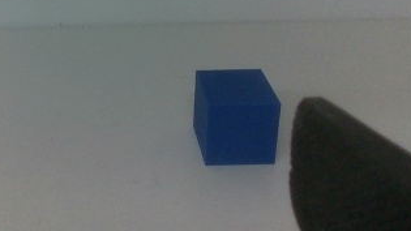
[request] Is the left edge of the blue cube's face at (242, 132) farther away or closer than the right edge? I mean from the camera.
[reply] closer
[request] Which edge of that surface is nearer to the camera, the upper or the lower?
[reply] the upper edge
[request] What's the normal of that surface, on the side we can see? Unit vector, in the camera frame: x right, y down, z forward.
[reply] x=0.19, y=0.55, z=-0.82
